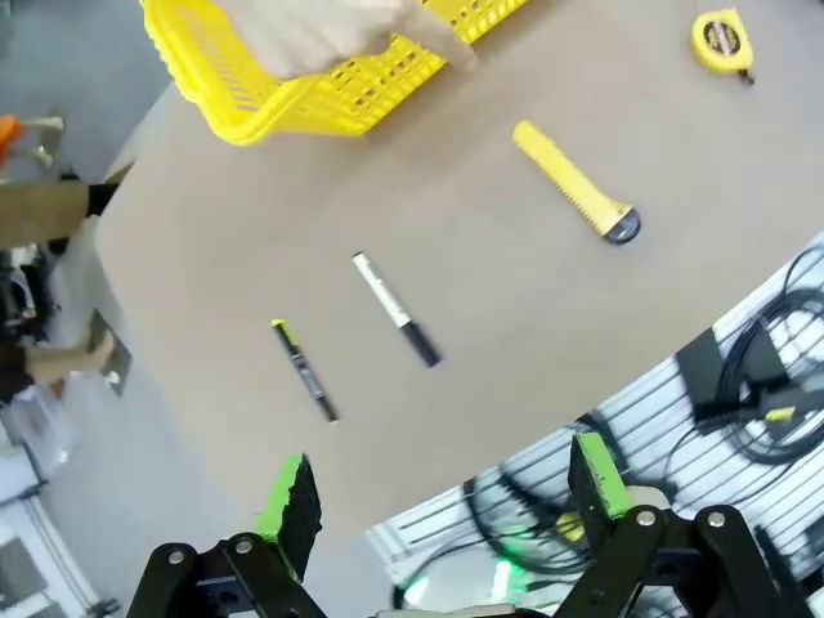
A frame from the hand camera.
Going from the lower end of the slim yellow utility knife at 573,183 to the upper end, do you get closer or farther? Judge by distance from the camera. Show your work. Ends: upper 515,126; lower 629,242
Axis, lower to upper (right, down, forward): (-0.64, -0.75, 0.18)
Result: Farther
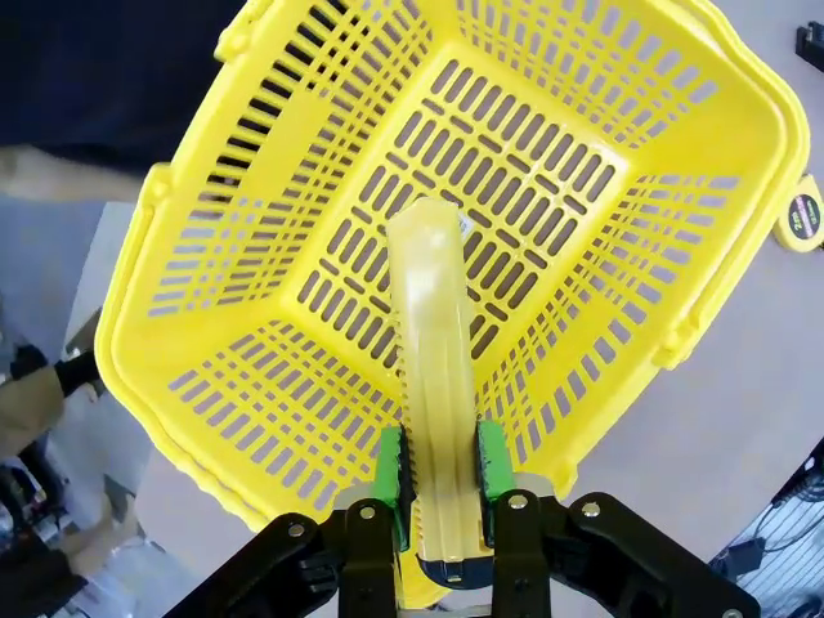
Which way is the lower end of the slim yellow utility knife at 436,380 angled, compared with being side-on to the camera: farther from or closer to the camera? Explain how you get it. Ends: lower 452,562; upper 418,198
Axis, upper to lower (right, down, forward): (0.10, 0.98, 0.18)
Result: Farther
